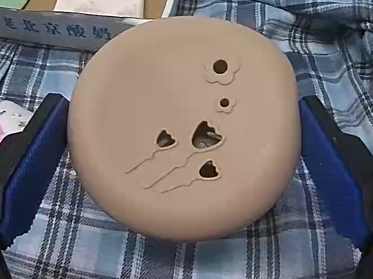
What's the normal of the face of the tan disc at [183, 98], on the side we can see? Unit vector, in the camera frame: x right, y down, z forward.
x=-0.01, y=-0.27, z=-0.96
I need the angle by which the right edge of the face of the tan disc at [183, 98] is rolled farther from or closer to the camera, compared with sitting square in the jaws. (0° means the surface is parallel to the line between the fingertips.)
2° closer.
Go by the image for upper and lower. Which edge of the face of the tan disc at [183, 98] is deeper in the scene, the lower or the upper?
Upper.
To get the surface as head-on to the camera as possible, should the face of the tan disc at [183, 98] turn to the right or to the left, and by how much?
Turn it 1° right.
